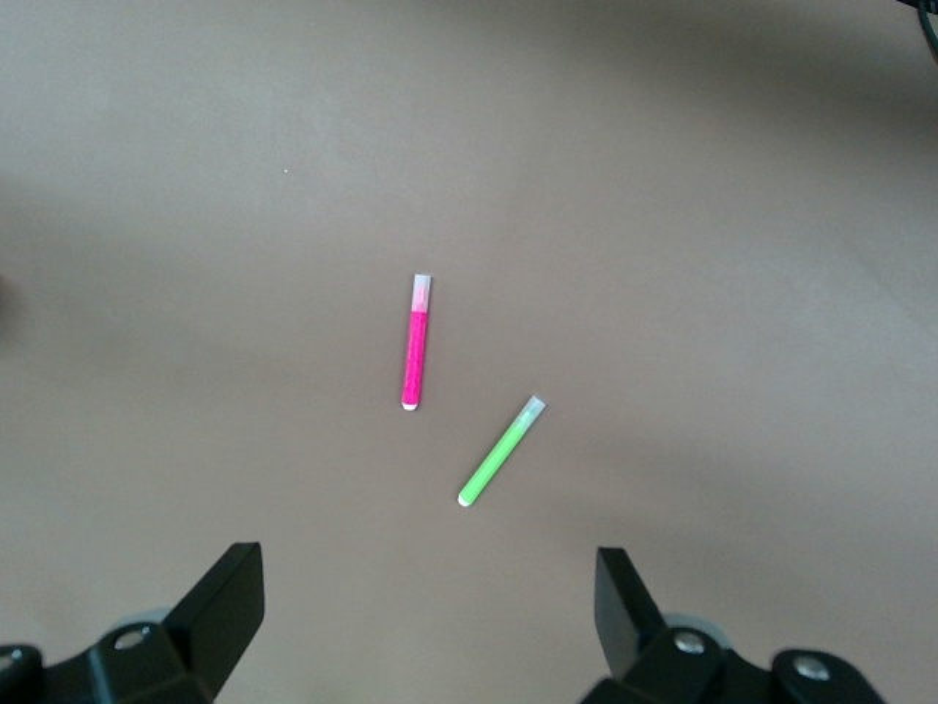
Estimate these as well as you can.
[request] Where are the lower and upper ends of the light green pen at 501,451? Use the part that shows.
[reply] 461,505 and 540,399
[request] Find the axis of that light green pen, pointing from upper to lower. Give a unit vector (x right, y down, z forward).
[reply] x=-0.57, y=0.80, z=0.16
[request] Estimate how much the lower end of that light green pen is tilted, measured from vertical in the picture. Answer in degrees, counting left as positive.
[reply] 37
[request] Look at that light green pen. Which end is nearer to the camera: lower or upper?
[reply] the upper end
